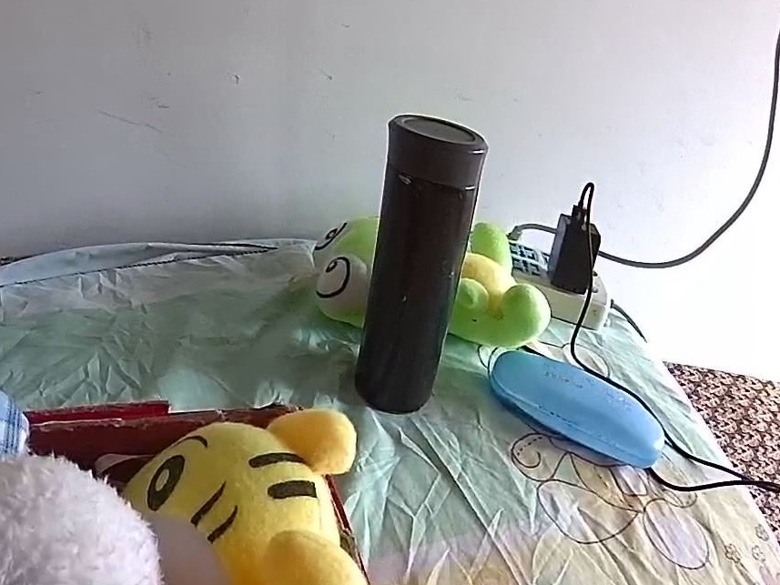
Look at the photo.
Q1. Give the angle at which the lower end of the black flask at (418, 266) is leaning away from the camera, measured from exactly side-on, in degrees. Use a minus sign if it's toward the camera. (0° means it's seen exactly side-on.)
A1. 27

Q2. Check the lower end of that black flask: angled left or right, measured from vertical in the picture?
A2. left

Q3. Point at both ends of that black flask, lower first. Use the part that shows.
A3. (389, 414) and (437, 118)

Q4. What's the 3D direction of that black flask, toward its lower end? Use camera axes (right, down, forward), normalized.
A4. (-0.16, 0.87, 0.47)

